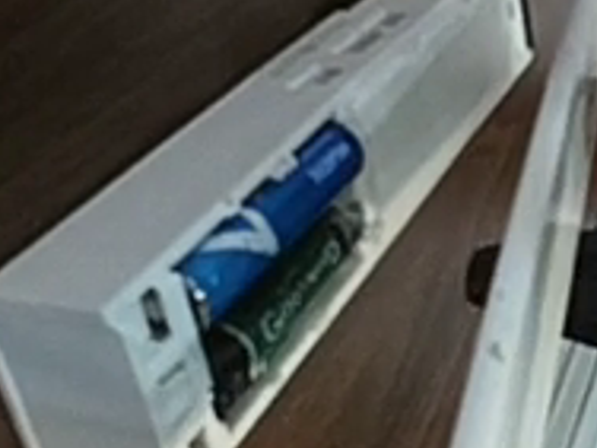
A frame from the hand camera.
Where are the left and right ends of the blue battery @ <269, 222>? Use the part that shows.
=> <183, 307> and <356, 137>
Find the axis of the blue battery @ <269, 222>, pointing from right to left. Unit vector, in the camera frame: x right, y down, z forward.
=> (-0.46, 0.47, -0.75)
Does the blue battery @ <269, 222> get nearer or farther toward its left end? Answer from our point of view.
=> Nearer.
